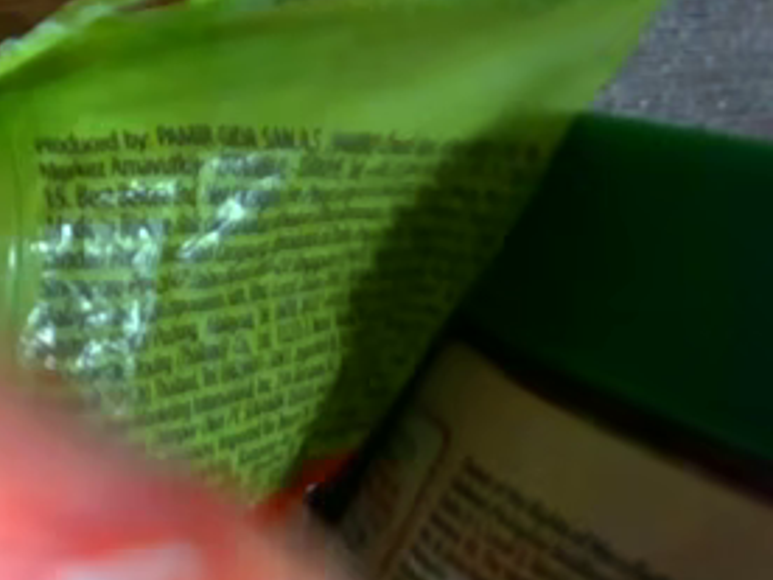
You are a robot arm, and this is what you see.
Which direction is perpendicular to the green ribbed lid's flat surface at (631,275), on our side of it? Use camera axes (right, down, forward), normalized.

(-0.50, -0.21, -0.84)

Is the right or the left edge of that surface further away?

Left

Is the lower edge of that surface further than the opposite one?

No

